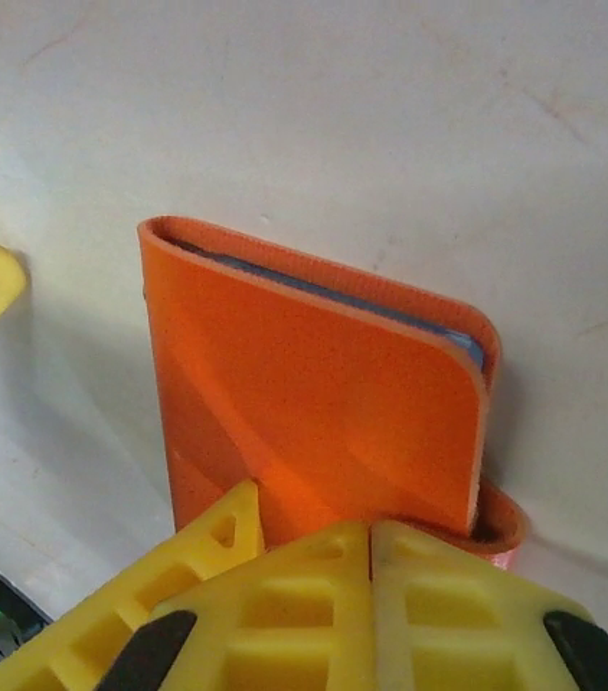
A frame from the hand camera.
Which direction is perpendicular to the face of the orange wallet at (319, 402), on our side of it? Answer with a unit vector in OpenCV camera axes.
[-0.58, 0.38, -0.72]
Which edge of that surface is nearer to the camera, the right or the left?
Right.
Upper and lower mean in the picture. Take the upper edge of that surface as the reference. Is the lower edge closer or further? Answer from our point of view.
Further.
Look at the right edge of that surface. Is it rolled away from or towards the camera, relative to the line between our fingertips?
Towards.
